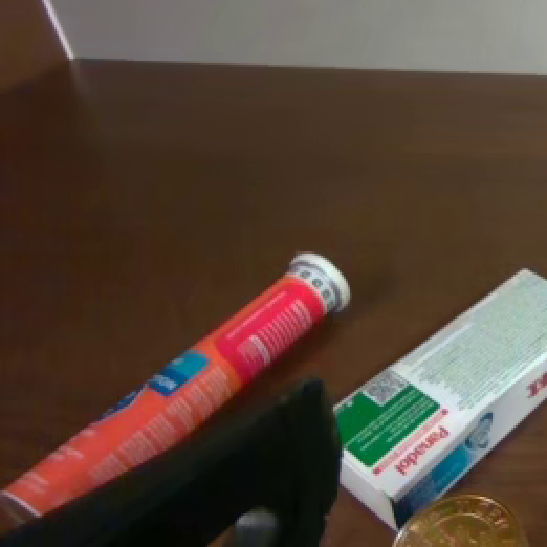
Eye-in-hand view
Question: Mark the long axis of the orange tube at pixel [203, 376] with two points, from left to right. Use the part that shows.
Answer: [21, 518] and [336, 270]

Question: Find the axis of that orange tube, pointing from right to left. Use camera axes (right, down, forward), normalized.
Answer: (-0.70, 0.57, -0.44)

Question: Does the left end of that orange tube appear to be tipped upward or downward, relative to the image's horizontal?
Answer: Down.

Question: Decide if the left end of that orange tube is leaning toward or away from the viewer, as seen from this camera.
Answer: Toward.

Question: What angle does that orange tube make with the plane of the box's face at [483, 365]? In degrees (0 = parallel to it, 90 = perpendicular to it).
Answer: 1°.

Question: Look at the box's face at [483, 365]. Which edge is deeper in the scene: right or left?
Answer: Left.

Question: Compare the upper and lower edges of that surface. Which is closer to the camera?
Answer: Lower.

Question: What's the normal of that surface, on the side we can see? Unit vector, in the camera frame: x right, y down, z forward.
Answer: (-0.25, -0.78, -0.57)

